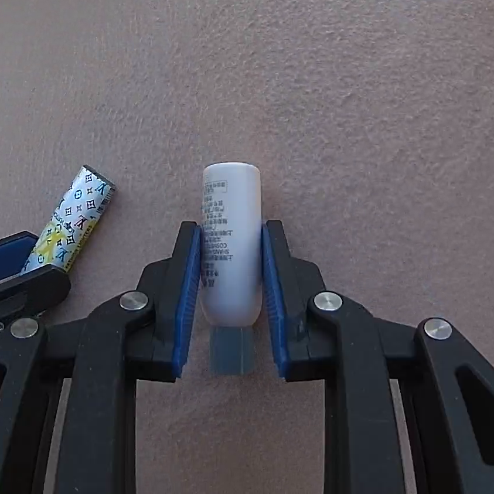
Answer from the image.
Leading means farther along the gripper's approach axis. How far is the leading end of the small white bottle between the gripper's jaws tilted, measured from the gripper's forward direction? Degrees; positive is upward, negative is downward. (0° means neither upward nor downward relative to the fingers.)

57

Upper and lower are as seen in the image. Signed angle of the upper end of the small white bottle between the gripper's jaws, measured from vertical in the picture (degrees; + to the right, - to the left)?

0

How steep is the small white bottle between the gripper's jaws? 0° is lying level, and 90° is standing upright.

5 degrees.

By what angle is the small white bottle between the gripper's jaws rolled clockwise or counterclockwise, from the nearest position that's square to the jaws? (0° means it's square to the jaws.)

0 degrees.

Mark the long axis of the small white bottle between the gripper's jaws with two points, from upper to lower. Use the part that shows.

[232, 162] and [232, 374]

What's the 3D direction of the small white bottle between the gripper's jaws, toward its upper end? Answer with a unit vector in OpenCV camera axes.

x=-0.01, y=-1.00, z=0.02

